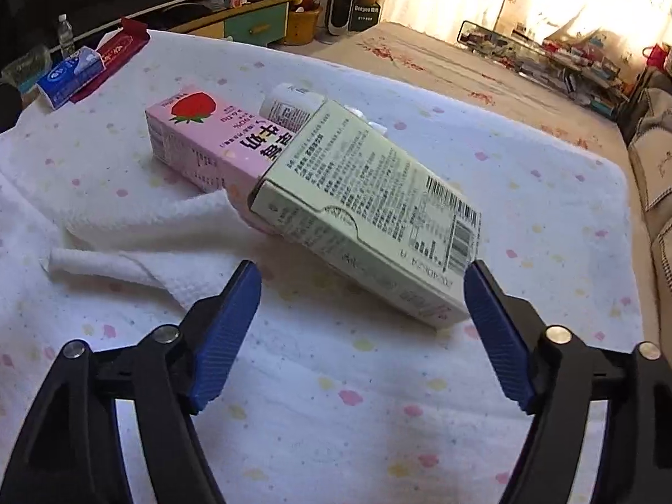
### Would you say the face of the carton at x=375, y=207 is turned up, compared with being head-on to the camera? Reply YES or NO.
YES

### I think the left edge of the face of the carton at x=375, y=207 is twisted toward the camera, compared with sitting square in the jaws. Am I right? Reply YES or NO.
YES

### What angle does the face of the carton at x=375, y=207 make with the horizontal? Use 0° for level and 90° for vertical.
22 degrees

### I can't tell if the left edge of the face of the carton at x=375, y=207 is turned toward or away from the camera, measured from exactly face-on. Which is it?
toward

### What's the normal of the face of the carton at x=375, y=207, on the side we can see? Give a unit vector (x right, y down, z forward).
(0.44, -0.37, -0.82)

